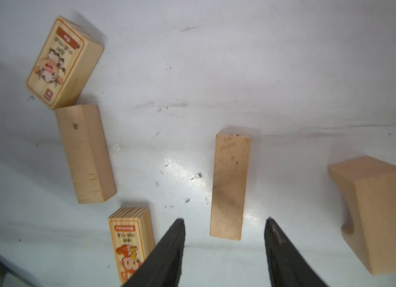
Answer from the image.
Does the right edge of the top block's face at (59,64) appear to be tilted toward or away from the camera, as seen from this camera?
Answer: toward
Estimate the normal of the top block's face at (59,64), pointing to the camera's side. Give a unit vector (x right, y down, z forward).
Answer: [-0.27, 0.19, -0.94]
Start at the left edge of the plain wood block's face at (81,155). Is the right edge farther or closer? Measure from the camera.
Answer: closer
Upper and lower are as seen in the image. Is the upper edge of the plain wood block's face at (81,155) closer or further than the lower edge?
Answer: closer
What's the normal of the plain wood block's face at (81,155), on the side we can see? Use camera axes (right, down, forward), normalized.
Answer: [-0.26, 0.19, -0.95]
